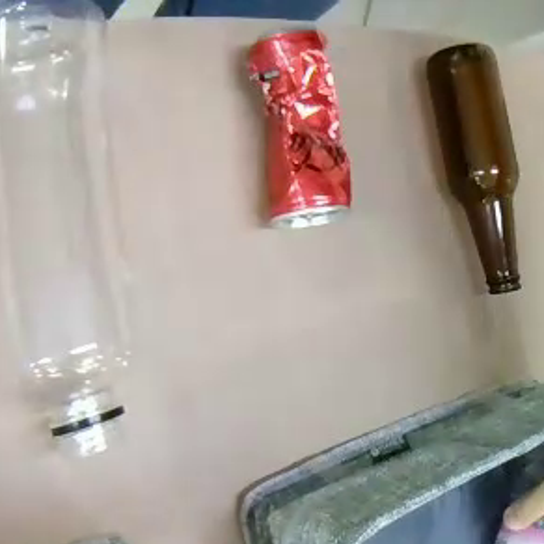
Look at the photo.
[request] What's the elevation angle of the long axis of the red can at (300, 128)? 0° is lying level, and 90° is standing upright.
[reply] 2°
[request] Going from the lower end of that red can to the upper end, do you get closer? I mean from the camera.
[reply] no
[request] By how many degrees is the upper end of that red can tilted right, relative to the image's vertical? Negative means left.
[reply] -6
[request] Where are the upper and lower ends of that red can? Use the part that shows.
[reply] (291, 32) and (312, 225)
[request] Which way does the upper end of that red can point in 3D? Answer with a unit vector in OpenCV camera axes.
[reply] x=-0.16, y=-0.98, z=0.07
